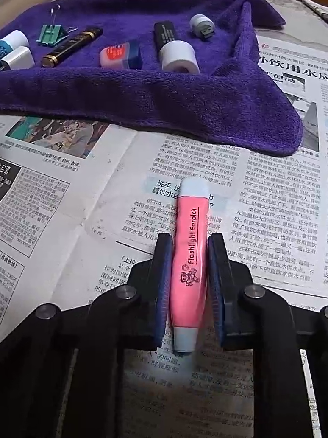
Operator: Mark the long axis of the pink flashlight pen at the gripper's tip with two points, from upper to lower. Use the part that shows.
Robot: (193, 178) and (184, 354)
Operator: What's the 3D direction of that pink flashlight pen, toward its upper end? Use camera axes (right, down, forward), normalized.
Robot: [0.10, -0.91, 0.39]
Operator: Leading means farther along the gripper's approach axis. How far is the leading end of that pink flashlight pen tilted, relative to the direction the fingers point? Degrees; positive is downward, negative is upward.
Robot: -42
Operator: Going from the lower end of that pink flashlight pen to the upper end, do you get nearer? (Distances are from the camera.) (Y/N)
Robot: N
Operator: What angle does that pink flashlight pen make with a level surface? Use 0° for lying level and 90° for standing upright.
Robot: 2 deg
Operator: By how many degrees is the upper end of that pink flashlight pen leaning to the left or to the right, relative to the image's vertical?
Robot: right by 3 deg
